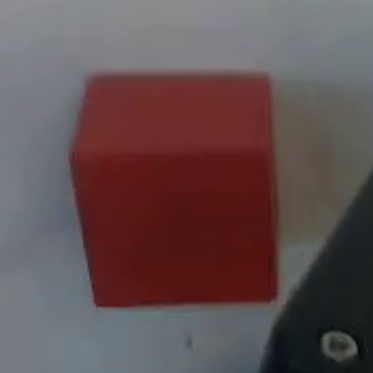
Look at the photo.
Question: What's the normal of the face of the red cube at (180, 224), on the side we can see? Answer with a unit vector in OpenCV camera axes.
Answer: (-0.05, 0.48, -0.87)

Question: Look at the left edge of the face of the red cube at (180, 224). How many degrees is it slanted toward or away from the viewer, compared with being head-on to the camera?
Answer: 3° away

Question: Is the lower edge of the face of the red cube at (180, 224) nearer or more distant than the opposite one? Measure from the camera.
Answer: more distant

